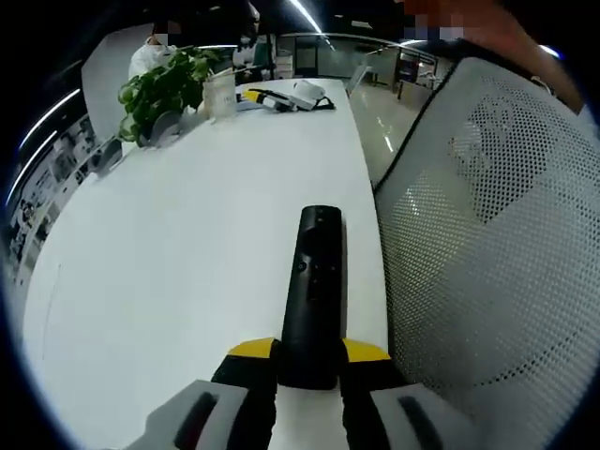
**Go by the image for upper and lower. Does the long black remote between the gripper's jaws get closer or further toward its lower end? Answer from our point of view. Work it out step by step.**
Ends: lower column 308, row 389; upper column 321, row 205
Axis, upper to lower (right, down, forward): (-0.11, 0.72, -0.69)
Result: closer

